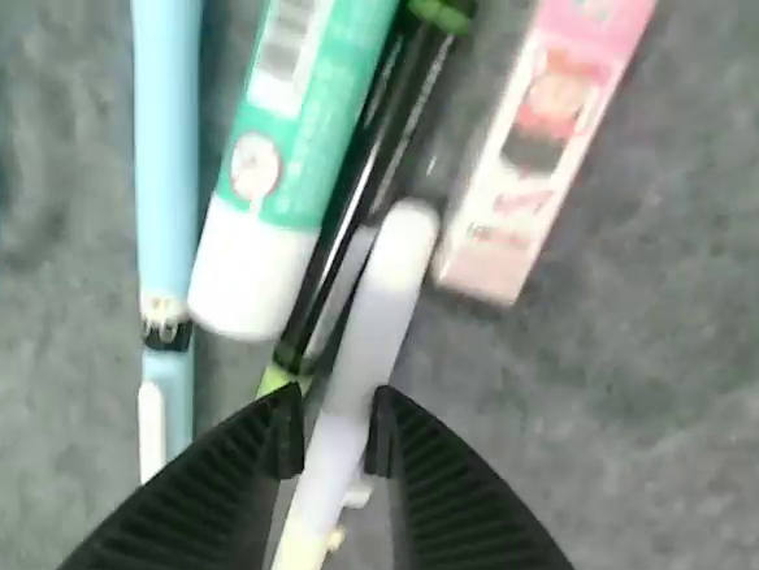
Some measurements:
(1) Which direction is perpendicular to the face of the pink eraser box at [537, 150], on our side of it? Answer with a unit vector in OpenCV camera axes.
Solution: x=0.04, y=0.39, z=-0.92
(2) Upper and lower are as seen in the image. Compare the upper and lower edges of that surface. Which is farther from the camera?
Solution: Lower.
